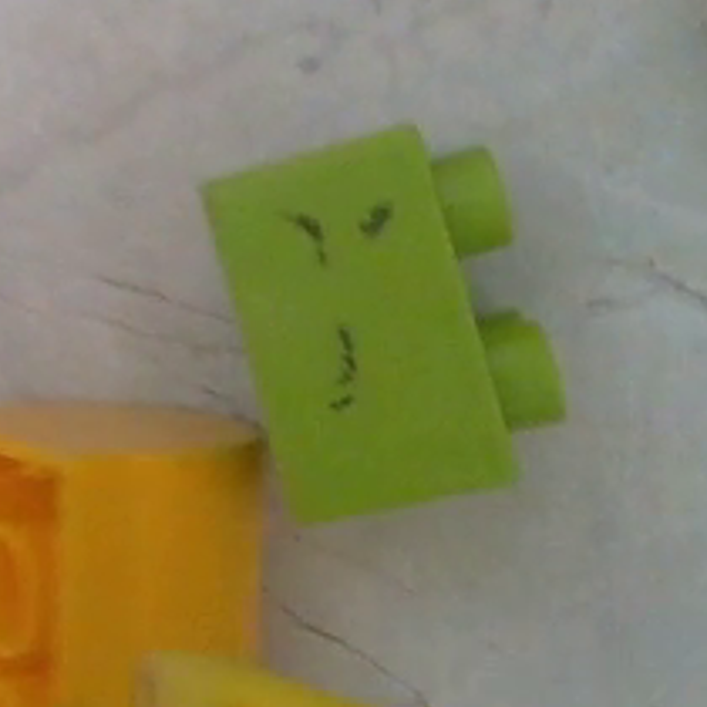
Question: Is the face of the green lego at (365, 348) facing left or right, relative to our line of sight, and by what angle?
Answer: 0 degrees

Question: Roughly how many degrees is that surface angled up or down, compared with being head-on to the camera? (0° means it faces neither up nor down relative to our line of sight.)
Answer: down by 5 degrees

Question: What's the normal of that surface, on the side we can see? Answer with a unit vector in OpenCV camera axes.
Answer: (-0.01, 0.10, -1.00)

